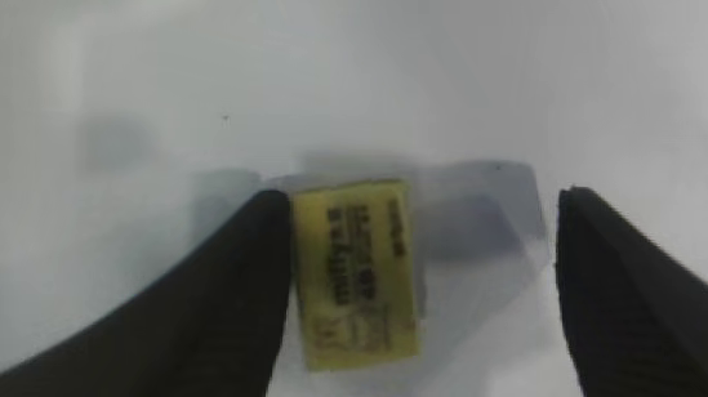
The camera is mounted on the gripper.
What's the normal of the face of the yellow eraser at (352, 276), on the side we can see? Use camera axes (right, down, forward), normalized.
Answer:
(-0.05, 0.16, -0.99)
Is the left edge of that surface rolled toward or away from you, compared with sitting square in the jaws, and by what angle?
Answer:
toward by 2°
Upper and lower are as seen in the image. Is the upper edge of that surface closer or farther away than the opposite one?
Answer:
closer
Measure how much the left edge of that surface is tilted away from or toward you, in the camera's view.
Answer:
away by 3°
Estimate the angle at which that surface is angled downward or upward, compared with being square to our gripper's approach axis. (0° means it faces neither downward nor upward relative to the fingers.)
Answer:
up by 24°
